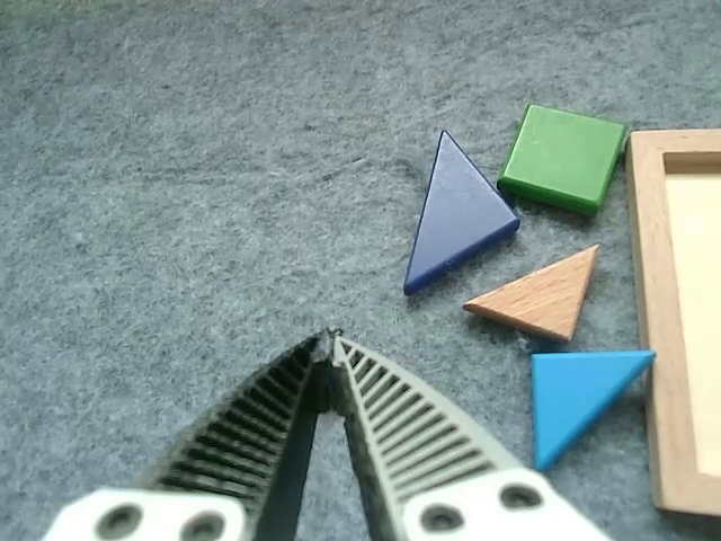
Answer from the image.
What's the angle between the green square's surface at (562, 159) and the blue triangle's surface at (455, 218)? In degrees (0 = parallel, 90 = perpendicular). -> 0 degrees
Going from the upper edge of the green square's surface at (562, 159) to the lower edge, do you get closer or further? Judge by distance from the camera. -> closer
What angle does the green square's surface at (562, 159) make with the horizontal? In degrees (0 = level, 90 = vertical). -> 1 degree
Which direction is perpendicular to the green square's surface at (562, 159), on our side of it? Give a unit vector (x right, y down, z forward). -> x=-0.19, y=-0.35, z=-0.92
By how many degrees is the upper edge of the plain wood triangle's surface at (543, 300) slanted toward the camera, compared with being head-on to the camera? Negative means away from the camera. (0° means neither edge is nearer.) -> -18
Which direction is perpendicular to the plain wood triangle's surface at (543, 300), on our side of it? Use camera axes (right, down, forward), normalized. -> x=-0.19, y=-0.36, z=-0.91
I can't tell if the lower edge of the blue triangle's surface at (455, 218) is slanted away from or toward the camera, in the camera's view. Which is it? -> toward the camera
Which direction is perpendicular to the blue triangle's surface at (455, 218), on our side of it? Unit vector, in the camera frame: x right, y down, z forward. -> x=-0.18, y=-0.36, z=-0.91
